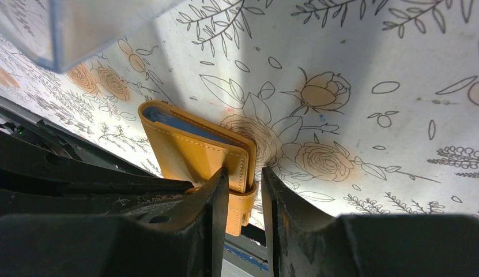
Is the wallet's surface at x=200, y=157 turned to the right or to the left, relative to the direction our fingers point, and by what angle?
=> to the left by 22 deg
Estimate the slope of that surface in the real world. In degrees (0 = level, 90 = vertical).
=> 7 deg
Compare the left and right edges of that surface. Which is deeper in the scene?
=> the left edge
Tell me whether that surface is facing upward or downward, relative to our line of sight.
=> downward
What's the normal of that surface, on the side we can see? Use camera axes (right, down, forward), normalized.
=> [-0.40, 0.67, -0.63]
